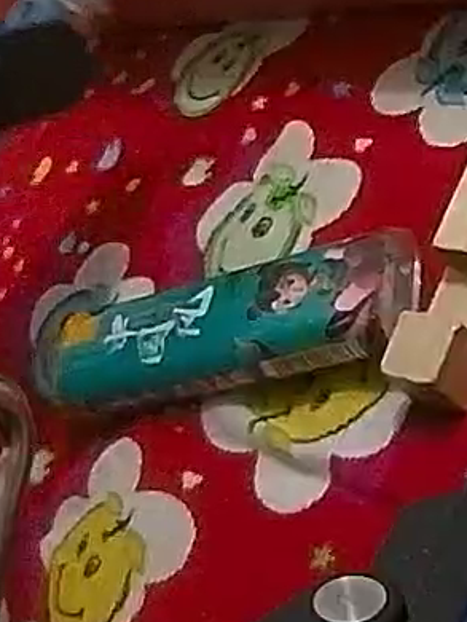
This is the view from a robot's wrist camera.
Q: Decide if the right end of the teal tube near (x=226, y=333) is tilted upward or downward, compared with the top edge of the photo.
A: Up.
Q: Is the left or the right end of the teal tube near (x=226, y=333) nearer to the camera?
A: Right.
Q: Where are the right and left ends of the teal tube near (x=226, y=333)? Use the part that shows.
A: (x=423, y=285) and (x=30, y=380)
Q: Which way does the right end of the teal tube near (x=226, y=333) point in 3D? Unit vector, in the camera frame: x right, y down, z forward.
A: x=0.79, y=-0.20, z=-0.58
